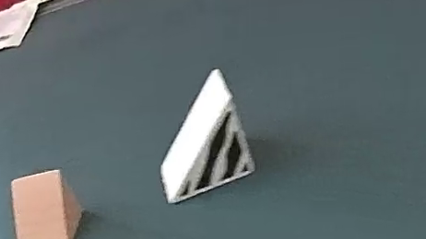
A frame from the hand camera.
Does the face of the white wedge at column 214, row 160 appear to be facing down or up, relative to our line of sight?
down

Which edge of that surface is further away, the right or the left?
right

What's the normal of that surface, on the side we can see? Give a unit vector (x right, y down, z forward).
x=0.21, y=0.49, z=-0.84

